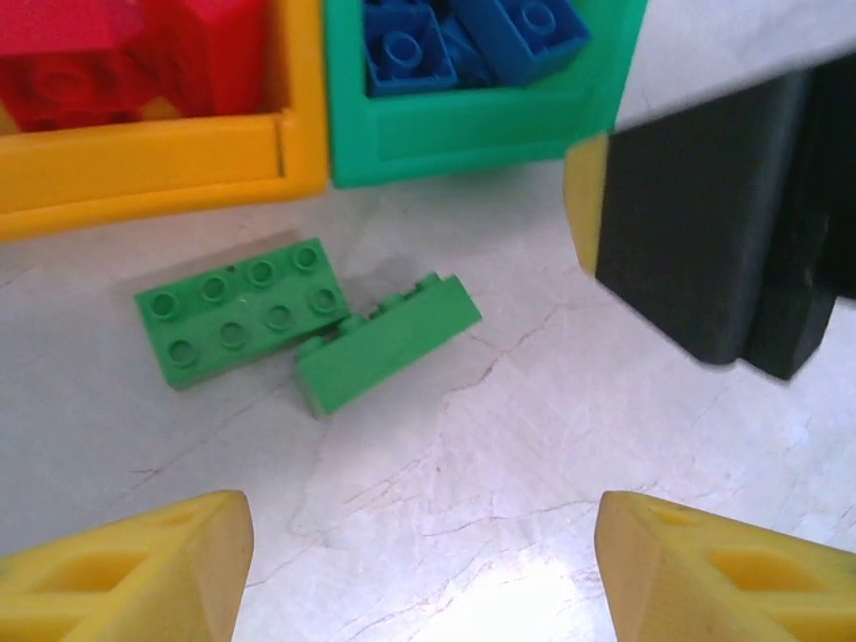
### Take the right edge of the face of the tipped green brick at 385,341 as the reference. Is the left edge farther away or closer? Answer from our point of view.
closer

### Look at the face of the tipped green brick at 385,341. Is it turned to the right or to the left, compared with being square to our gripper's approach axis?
right

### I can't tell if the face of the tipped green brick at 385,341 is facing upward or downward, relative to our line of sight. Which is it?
up

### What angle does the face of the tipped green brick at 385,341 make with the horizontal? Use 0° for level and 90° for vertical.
2°

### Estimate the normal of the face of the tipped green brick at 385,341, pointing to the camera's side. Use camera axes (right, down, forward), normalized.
x=0.31, y=-0.21, z=-0.93

